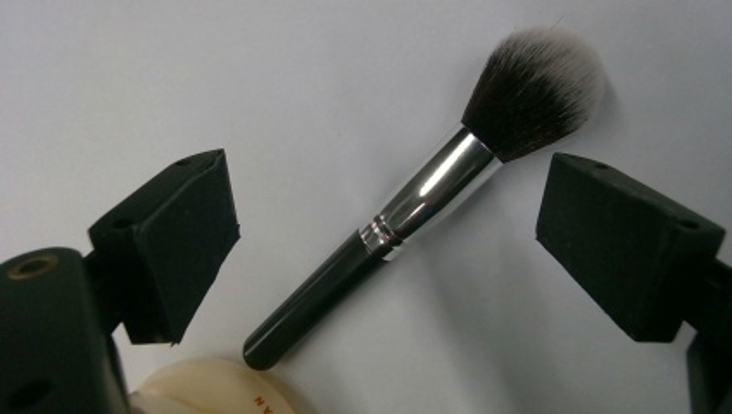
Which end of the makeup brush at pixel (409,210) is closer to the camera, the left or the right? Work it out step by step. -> Ends: right (586,44); left (246,362)
Axis, left to right (right, down, forward): (0.66, -0.66, -0.36)
Result: The right end
